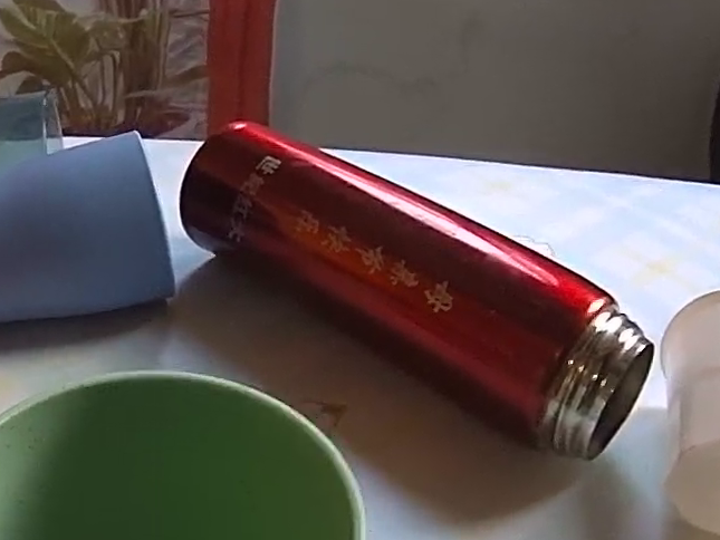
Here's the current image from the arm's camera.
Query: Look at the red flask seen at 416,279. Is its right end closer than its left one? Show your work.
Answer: Ends: right 628,418; left 194,152
Axis, left to right (right, down, forward): (0.74, 0.45, -0.50)
Result: yes
